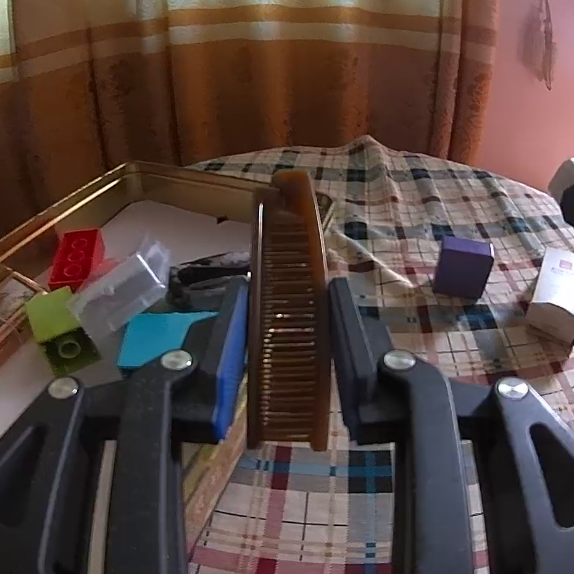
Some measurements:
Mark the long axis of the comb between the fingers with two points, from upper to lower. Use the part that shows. (287, 170) and (290, 450)
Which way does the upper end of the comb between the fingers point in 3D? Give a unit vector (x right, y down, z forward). (0.00, -0.90, 0.43)
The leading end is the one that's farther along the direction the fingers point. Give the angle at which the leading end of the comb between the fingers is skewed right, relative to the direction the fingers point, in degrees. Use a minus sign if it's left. 0
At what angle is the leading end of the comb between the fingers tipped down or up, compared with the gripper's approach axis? 35° up.
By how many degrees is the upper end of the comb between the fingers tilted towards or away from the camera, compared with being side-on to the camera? 25° away.
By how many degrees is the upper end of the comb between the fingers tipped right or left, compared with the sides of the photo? 0°.
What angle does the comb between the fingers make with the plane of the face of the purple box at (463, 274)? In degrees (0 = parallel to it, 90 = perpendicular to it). 57°.
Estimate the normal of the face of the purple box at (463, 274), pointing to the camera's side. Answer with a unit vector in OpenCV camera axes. (-0.34, 0.57, -0.75)
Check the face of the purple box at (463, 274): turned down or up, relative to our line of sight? Down.
